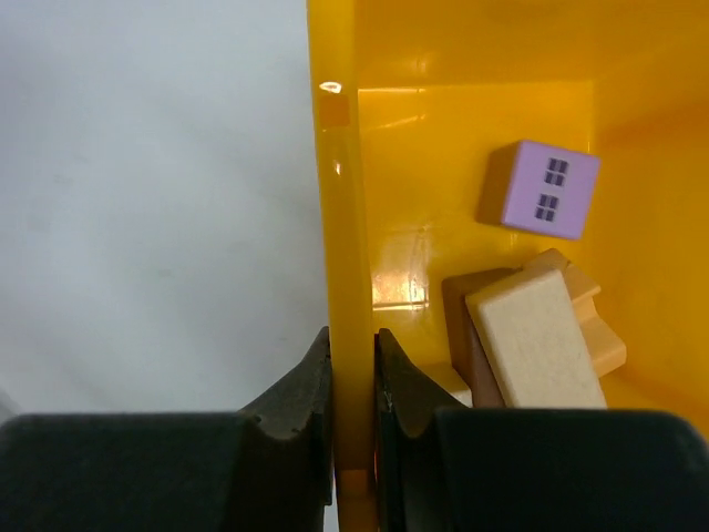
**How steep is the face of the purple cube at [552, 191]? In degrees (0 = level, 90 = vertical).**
18 degrees

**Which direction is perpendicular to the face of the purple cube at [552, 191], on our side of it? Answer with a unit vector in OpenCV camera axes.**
[0.07, 0.15, -0.99]

